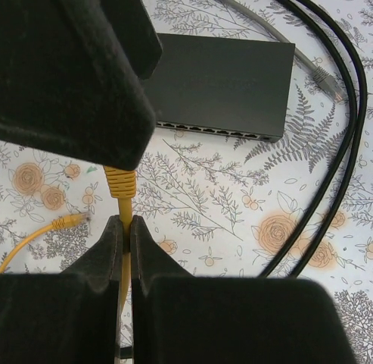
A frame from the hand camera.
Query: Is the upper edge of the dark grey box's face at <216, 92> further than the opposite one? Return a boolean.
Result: True
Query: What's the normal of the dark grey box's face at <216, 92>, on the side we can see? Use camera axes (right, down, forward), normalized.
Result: [0.02, -0.11, -0.99]
